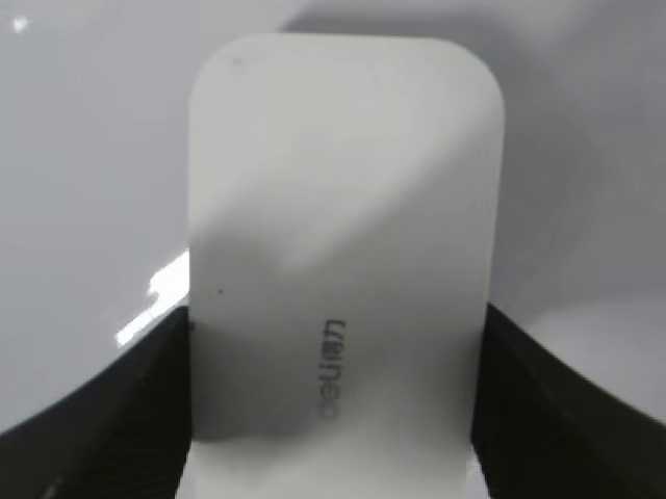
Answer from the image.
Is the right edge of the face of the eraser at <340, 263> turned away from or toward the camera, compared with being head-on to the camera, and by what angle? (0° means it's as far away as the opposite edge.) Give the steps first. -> Normal (right, down, forward): x=-0.03, y=0.18, z=-0.98
Result: 1 deg toward
